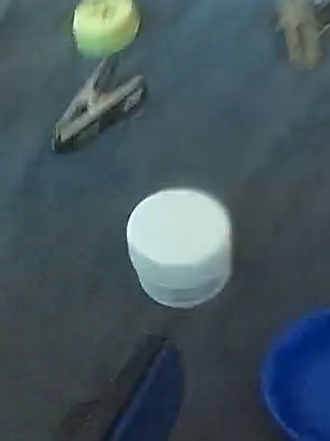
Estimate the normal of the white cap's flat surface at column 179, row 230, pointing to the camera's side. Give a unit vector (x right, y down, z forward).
(-0.18, -0.60, -0.78)
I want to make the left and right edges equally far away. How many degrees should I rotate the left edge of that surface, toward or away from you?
turn it toward me by 12°
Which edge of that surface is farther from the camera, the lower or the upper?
upper
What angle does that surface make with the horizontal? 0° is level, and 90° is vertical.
4°
